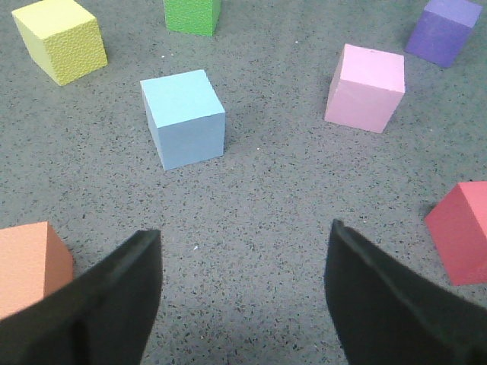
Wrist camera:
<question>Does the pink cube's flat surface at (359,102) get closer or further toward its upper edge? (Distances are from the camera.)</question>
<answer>Closer.</answer>
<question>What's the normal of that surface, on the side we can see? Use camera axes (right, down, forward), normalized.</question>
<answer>[-0.26, 0.79, -0.56]</answer>
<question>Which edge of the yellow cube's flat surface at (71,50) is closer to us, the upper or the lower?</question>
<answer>The upper edge.</answer>
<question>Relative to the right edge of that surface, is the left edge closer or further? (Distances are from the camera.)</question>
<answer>Closer.</answer>
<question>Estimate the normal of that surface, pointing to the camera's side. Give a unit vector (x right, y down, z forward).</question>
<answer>[0.71, 0.62, -0.35]</answer>
